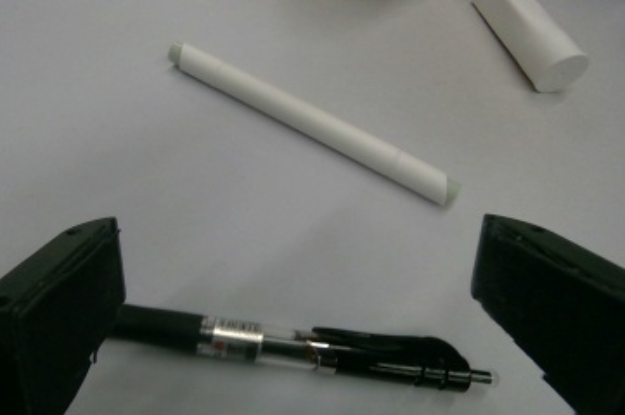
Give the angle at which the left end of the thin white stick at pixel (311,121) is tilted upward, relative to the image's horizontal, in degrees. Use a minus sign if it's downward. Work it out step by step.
Ends: left (170,48); right (454,195)
Result: 27
